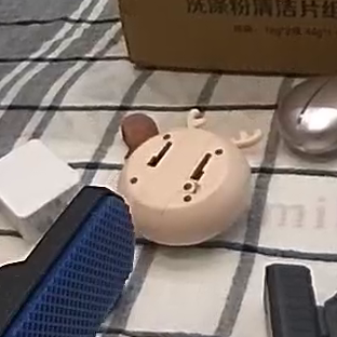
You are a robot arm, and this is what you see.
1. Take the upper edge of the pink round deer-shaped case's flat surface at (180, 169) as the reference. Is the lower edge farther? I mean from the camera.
No.
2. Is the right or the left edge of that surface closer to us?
Right.
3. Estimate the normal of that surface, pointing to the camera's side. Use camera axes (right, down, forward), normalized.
x=-0.24, y=-0.67, z=-0.70
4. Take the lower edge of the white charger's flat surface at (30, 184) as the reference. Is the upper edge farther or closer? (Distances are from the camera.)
Farther.
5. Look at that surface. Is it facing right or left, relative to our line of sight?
Left.
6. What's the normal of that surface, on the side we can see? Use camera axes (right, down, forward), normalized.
x=-0.18, y=-0.72, z=-0.67
